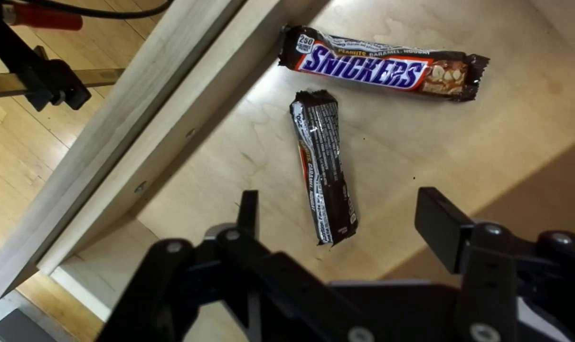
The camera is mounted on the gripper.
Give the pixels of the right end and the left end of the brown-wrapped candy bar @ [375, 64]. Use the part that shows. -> [481, 81] and [280, 48]
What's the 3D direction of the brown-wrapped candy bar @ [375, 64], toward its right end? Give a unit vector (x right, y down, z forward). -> [0.98, 0.18, 0.00]
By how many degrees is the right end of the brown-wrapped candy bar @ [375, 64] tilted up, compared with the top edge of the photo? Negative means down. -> -10
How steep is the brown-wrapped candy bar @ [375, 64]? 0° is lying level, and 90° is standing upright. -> 5°.
